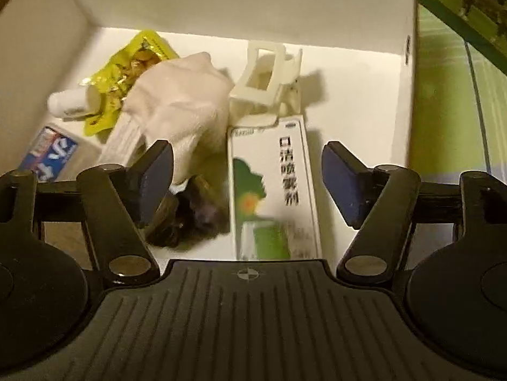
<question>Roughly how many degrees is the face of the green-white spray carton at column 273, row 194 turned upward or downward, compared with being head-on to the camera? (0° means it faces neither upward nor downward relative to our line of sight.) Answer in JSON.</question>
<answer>{"direction": "up", "degrees": 20}</answer>
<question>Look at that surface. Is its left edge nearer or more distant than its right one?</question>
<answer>More distant.</answer>
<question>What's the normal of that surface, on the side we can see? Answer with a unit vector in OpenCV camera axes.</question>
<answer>x=-0.17, y=-0.35, z=-0.92</answer>
